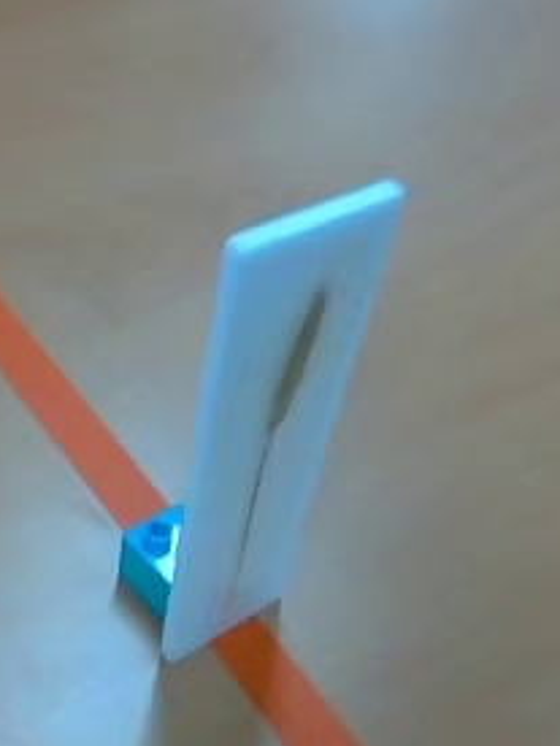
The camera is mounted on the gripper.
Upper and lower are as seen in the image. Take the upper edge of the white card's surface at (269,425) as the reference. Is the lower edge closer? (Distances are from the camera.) no
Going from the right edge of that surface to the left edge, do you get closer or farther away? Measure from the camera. closer
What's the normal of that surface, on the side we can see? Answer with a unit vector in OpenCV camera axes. x=0.66, y=0.56, z=-0.50
